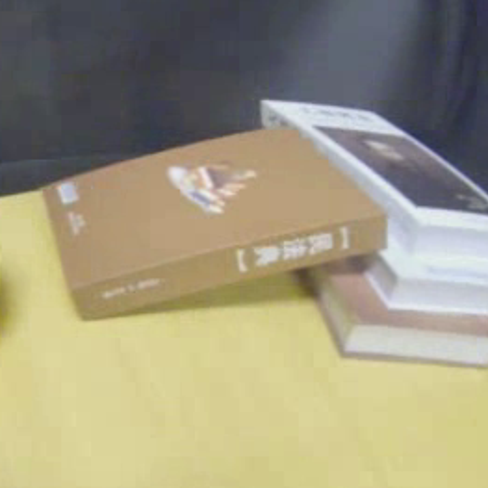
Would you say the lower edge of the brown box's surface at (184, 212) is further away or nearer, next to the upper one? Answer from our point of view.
Nearer
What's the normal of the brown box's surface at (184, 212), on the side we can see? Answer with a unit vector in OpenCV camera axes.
(-0.11, -0.76, -0.64)
